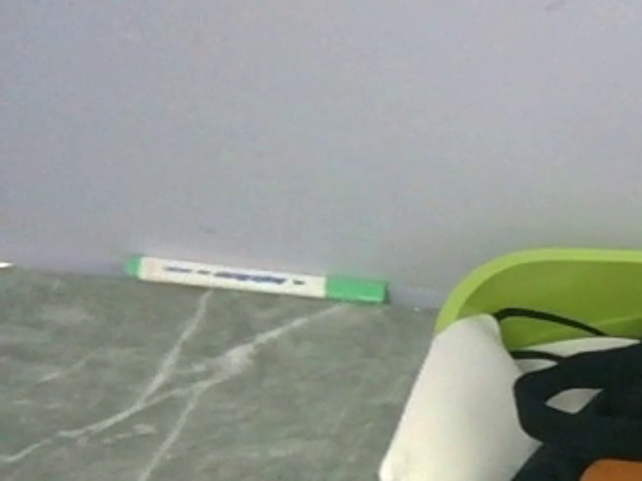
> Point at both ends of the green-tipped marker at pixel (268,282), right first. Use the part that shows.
(390,293) and (126,268)
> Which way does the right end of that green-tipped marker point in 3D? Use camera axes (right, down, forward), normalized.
x=0.98, y=0.07, z=-0.16
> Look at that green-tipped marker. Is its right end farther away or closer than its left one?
Closer.
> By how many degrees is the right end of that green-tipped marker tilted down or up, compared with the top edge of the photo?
Down by 6°.
